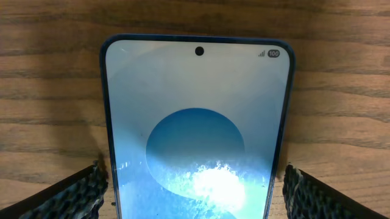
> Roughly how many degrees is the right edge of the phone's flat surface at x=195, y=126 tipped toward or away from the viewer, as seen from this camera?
4 degrees away
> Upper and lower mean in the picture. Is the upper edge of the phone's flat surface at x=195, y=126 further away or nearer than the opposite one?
nearer
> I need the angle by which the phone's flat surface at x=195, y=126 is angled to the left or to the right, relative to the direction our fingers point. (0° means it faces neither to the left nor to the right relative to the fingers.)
4 degrees right
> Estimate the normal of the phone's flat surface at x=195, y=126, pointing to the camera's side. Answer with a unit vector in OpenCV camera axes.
(0.06, 0.28, -0.96)
